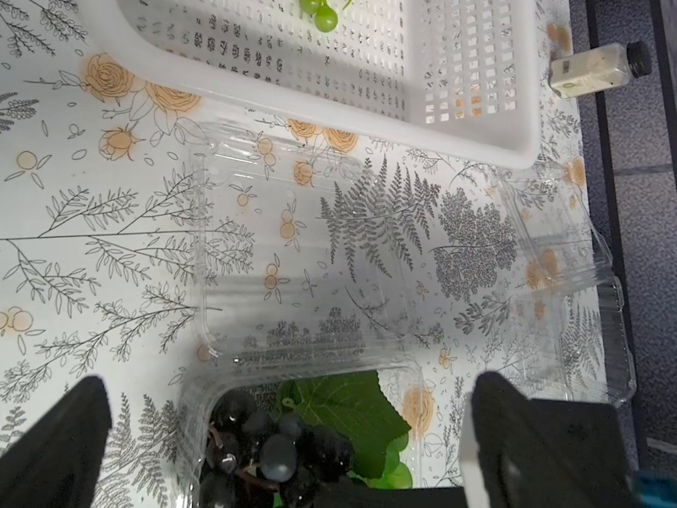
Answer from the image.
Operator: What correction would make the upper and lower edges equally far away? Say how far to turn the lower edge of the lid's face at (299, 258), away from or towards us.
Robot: turn it towards us by 2 deg
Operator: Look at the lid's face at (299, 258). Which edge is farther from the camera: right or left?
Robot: the right edge
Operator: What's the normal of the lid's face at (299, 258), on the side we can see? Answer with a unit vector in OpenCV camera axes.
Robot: (0.66, 0.02, -0.75)
